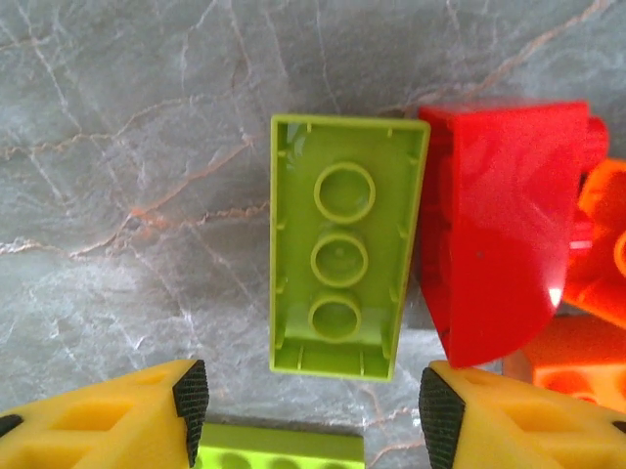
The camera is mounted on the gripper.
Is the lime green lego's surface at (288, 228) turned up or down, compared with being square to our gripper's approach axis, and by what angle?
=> up by 6°
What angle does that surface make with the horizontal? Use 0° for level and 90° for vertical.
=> 5°
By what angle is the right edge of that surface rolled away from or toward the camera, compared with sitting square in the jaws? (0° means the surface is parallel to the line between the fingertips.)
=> toward the camera by 9°
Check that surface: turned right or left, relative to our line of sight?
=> left
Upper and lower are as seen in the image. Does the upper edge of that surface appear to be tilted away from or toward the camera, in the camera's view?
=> toward the camera
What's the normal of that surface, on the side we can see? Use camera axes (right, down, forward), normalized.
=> [-0.17, 0.33, -0.93]
